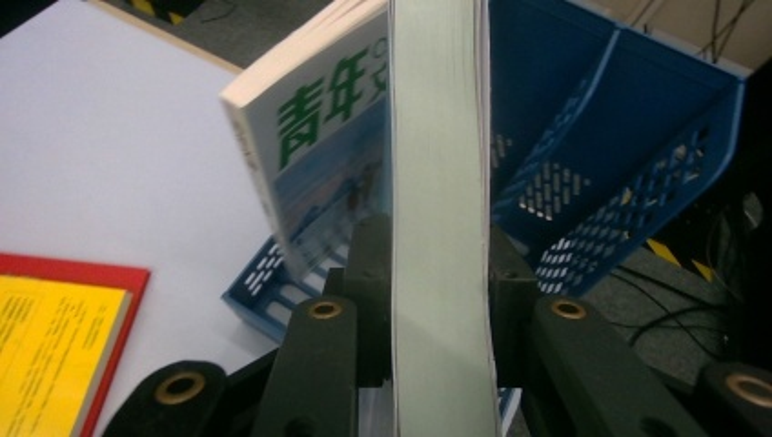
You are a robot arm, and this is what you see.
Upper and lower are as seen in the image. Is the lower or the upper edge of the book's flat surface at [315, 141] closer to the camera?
upper

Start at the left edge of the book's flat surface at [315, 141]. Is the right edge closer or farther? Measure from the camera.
farther

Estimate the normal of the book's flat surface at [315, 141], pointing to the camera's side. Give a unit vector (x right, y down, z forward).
x=0.76, y=0.59, z=-0.27

